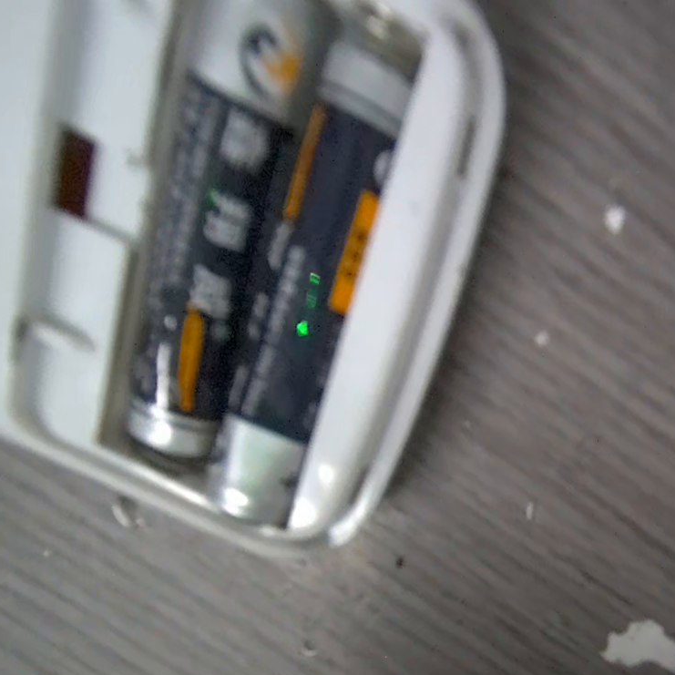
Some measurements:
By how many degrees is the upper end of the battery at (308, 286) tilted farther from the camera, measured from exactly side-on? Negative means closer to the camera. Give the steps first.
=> Ends: upper (386, 9); lower (241, 520)
Axis, lower to upper (right, down, forward): (0.34, -0.94, -0.07)
Result: -1
